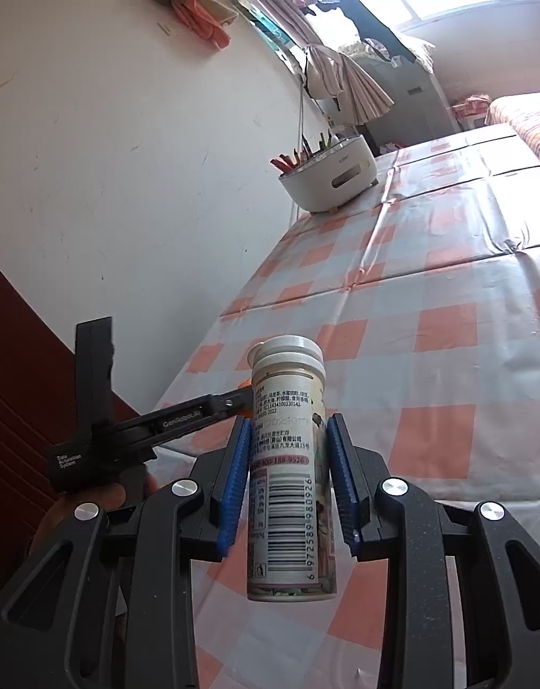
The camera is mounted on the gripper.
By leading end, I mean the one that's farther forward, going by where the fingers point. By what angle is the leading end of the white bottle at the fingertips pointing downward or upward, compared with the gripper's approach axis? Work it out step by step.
Ends: upper column 289, row 335; lower column 290, row 602
Axis, lower to upper (right, down, forward): [0.03, -0.78, 0.62]
Fingers: [0.05, -0.25, 0.97]
Result: up by 37°
